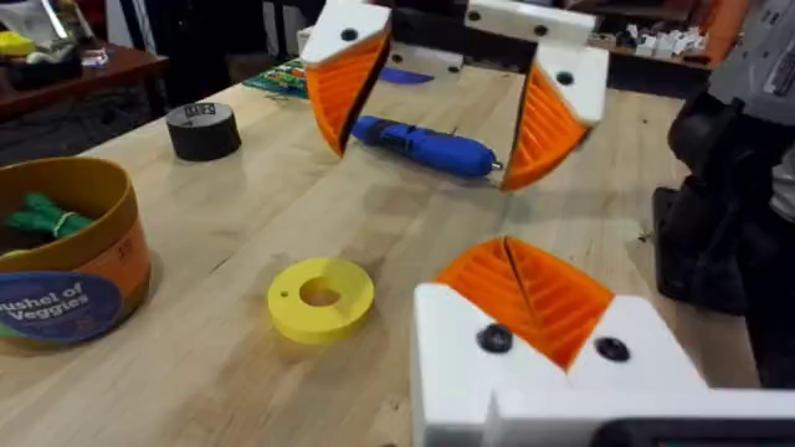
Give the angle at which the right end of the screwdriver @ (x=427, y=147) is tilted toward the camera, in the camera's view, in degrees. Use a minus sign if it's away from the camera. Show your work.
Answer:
Ends: right (x=501, y=170); left (x=353, y=124)
Axis, left to right (right, down, forward): [0.83, 0.34, -0.44]
Result: 27
